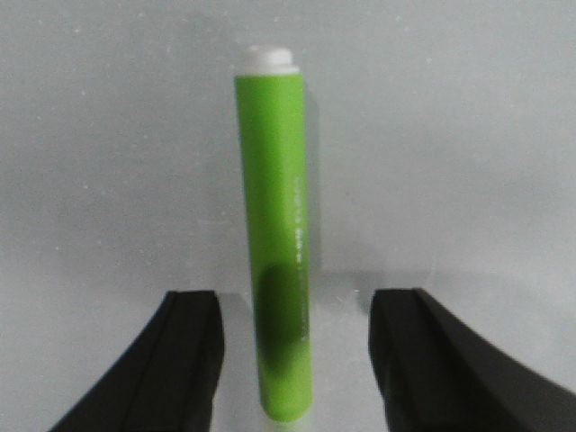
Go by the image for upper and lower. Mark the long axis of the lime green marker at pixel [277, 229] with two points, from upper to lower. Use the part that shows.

[268, 45] and [287, 421]

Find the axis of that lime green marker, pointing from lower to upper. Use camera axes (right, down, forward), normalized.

x=-0.04, y=-0.94, z=-0.34

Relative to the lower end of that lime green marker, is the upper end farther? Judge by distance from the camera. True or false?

False.

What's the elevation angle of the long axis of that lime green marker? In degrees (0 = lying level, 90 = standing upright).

2 degrees.

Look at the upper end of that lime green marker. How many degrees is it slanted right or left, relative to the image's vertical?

Left by 3 degrees.

